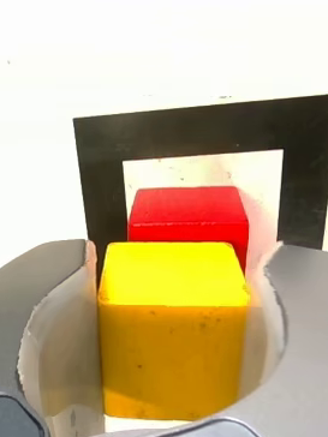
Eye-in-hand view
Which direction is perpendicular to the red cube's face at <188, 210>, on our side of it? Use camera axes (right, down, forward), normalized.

x=-0.02, y=-0.94, z=-0.35

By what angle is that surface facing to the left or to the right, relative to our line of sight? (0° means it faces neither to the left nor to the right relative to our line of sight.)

0 deg.

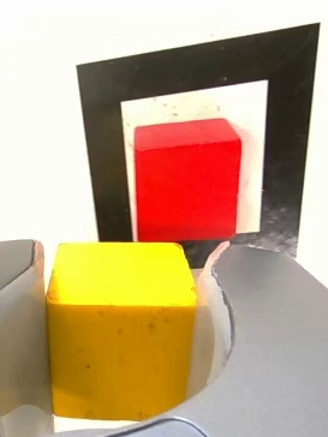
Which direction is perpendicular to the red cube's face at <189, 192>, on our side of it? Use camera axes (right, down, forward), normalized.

x=0.07, y=0.35, z=-0.93

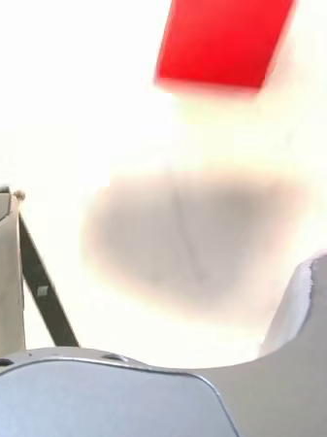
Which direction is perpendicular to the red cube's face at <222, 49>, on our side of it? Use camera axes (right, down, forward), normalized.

x=0.05, y=0.46, z=-0.88

